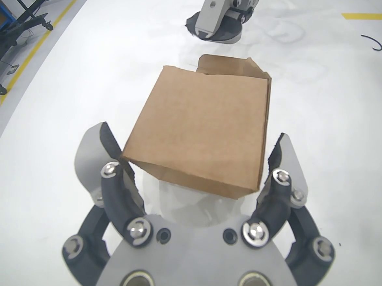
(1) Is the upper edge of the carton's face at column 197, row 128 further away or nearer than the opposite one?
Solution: Further away.
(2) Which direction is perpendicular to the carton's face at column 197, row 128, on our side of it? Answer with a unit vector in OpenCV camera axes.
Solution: [-0.10, -0.38, -0.92]
